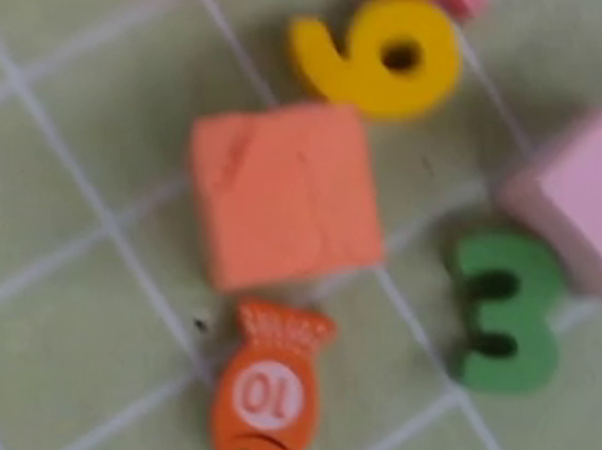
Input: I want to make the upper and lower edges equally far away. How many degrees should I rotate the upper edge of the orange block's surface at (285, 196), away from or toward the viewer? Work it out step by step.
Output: Normal (right, down, forward): (0.13, -0.15, -0.98)
Result: Turn it toward the viewer by 10°
